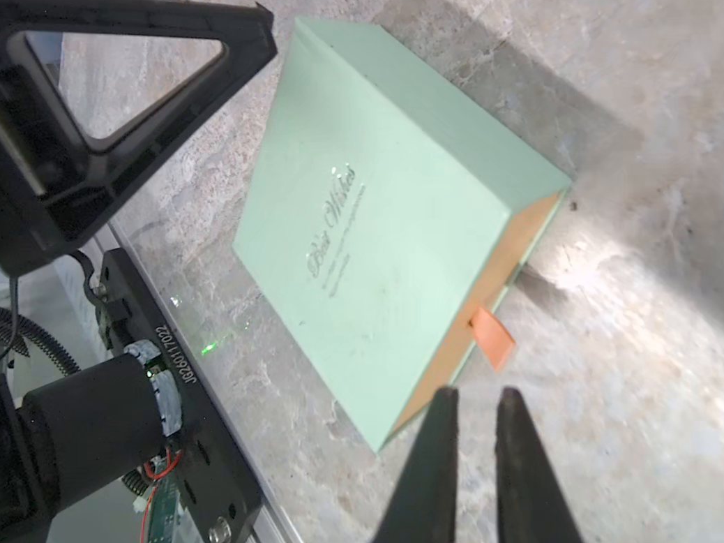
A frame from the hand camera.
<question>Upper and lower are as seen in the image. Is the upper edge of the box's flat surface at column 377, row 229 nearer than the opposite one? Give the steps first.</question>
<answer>Normal (right, down, forward): [-0.74, 0.27, -0.62]
Result: yes</answer>
